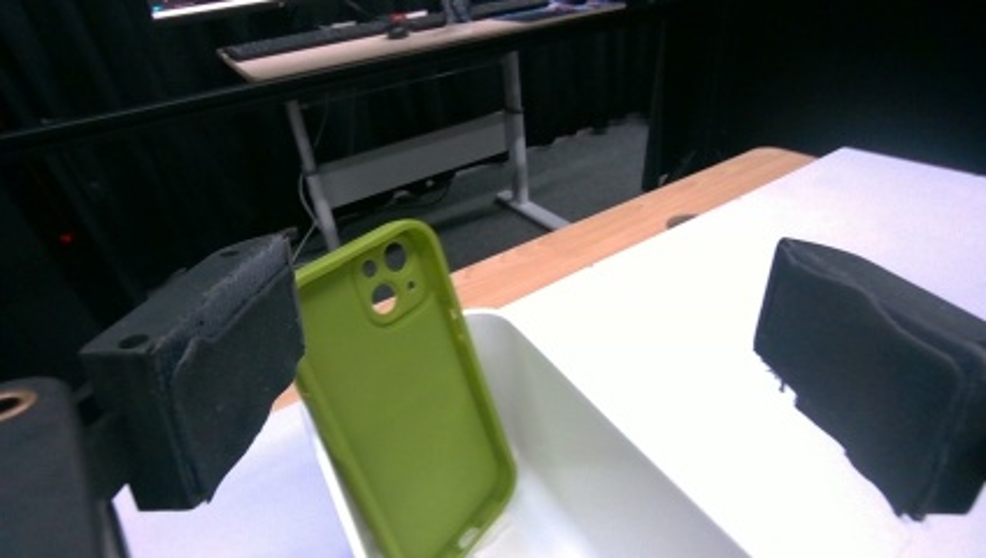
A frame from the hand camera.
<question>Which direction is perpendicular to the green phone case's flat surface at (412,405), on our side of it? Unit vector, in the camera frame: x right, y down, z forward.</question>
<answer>x=0.69, y=0.06, z=-0.72</answer>
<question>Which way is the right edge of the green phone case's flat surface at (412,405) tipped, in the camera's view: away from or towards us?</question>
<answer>away</answer>
